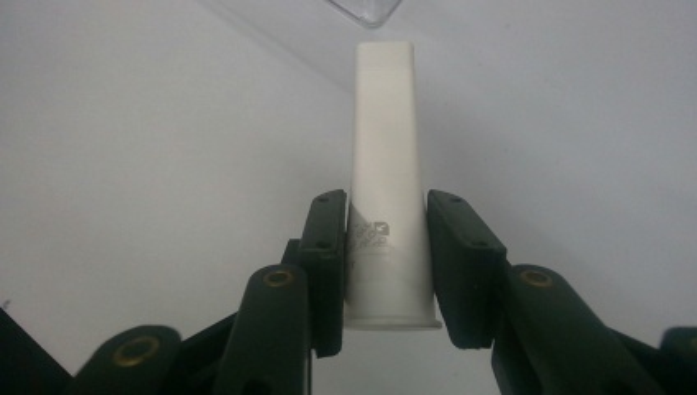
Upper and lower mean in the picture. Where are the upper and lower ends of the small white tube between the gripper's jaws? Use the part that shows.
(380, 42) and (392, 328)
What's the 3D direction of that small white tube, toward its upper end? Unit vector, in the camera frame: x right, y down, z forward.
(0.01, -0.90, 0.45)
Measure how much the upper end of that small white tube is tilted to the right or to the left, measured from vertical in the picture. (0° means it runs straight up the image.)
To the left by 2°
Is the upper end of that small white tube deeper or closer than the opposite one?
Deeper
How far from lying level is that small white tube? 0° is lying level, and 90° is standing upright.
17°
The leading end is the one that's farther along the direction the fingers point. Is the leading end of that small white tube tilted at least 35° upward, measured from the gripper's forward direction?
Yes
